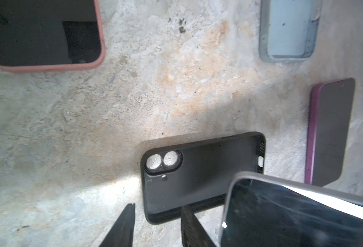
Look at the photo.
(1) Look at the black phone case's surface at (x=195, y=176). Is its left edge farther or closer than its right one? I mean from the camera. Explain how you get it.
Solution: Normal (right, down, forward): [0.42, 0.12, -0.90]
Result: Closer
